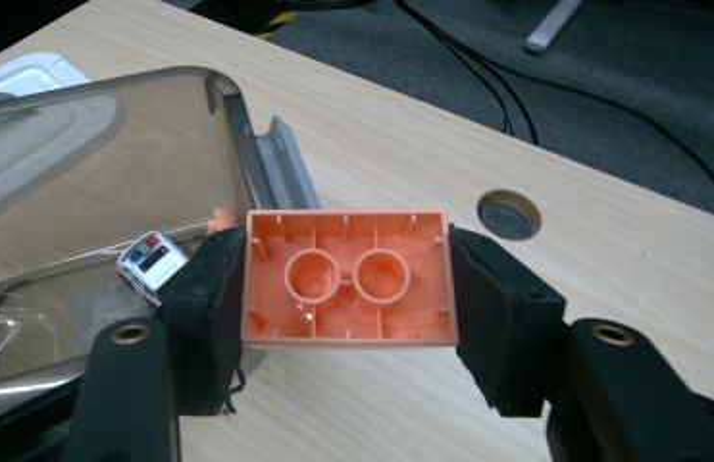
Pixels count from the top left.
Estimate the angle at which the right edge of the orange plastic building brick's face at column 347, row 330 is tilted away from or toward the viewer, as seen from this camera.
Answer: 1° away
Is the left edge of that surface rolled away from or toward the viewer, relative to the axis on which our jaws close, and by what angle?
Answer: 5° away
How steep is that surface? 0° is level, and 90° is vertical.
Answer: 14°
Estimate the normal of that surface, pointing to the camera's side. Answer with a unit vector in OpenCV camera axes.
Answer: x=0.04, y=-0.32, z=-0.95
